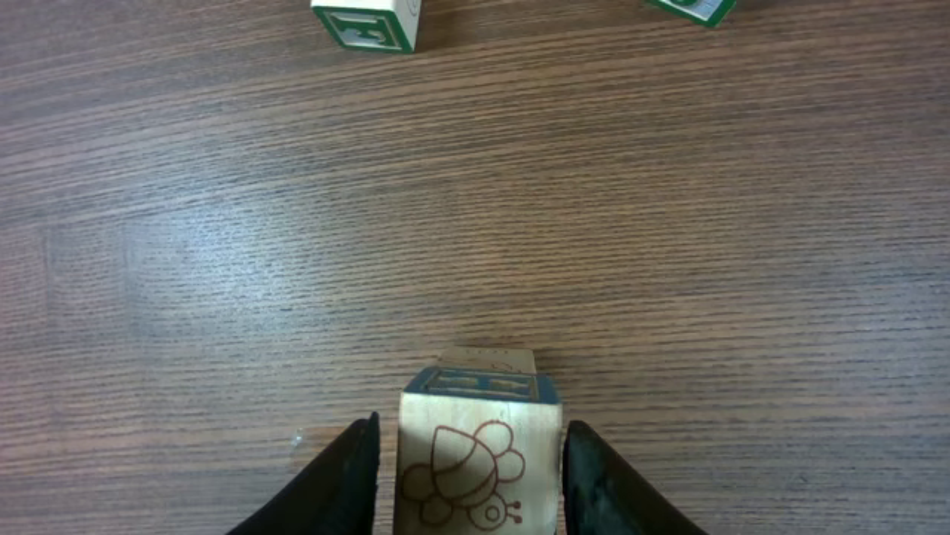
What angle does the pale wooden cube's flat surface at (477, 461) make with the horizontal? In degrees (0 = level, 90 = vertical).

3 deg

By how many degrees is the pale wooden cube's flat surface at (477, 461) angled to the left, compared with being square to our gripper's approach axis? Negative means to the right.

3

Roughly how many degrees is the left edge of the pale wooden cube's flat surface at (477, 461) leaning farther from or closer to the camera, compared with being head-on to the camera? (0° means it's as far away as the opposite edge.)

Farther by 2 deg

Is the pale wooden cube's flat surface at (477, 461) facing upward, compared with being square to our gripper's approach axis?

Yes

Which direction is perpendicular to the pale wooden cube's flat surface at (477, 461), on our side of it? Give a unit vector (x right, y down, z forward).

x=-0.04, y=-0.07, z=-1.00

